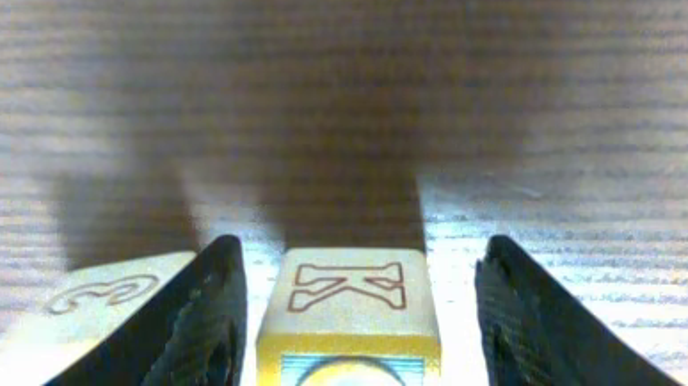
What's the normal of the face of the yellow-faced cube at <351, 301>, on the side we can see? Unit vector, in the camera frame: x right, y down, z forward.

x=0.00, y=-0.92, z=-0.39

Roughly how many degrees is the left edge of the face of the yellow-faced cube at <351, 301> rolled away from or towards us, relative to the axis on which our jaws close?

0°.

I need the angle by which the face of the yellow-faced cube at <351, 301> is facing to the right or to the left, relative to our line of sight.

0°.

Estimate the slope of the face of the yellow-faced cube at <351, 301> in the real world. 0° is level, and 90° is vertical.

87°.

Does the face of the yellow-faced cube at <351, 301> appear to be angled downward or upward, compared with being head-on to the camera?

Up.

